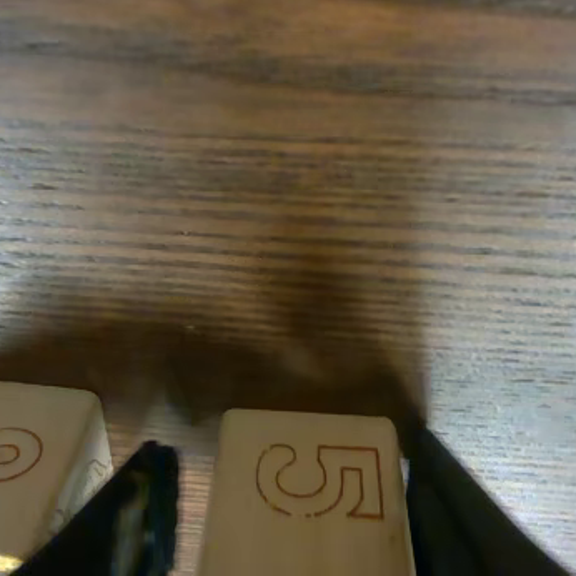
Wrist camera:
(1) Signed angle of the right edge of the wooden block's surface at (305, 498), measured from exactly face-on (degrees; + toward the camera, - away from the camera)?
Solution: -4
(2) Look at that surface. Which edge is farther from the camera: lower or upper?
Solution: Upper.
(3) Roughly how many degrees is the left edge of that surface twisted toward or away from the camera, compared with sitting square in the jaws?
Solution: 1 degree toward.
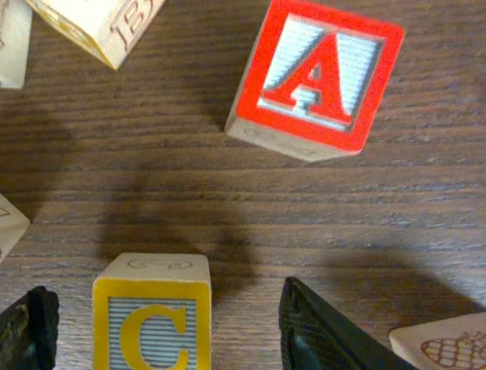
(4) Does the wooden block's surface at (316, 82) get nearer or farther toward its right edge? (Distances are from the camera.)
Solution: Farther.
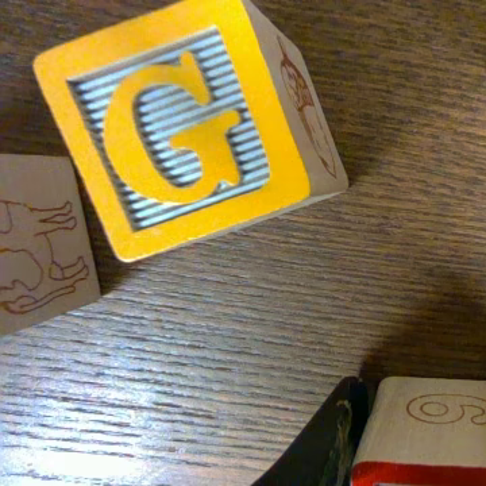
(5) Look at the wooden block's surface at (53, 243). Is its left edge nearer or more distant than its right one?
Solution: Nearer.
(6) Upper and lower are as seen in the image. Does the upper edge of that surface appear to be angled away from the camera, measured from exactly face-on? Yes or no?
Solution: Yes.
